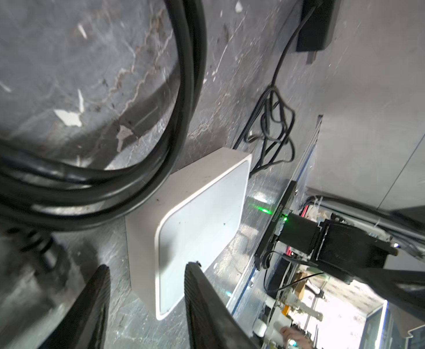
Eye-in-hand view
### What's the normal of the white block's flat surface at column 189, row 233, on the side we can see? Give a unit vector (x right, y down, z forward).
(0.86, 0.29, -0.43)

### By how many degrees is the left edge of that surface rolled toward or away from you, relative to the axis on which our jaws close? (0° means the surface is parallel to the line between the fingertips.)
toward by 42 deg

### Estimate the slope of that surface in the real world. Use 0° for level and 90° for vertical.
0 deg

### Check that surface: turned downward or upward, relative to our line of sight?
down

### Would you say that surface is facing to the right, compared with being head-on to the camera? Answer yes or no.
yes

